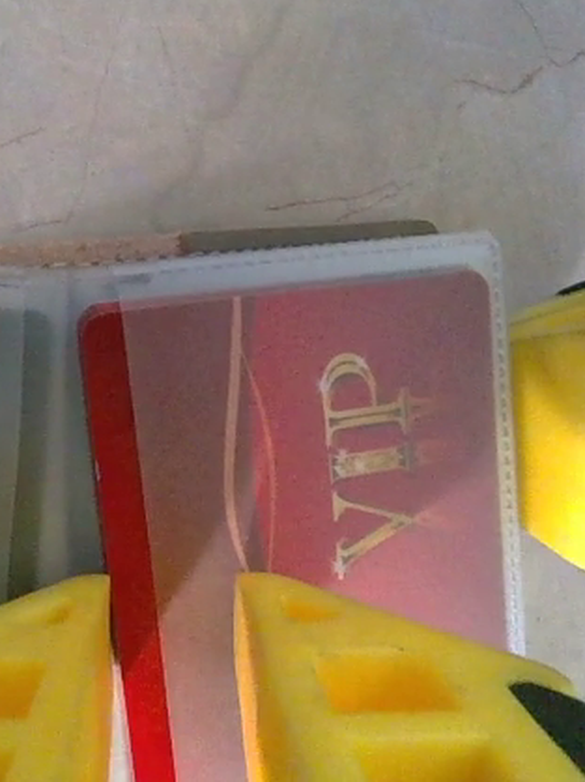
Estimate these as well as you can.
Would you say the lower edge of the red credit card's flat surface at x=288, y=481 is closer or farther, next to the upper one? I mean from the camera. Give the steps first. Normal (right, down, forward): (0.46, 0.11, -0.88)
Result: farther
